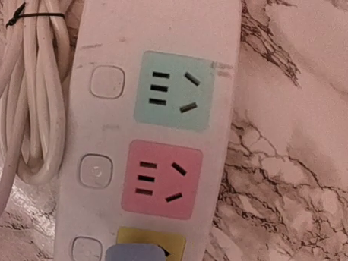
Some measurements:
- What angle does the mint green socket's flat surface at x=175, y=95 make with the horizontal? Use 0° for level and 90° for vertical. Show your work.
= Normal (right, down, forward): [0.09, -0.01, -1.00]
Up: [0.10, -0.02, -0.99]
Result: 1 deg
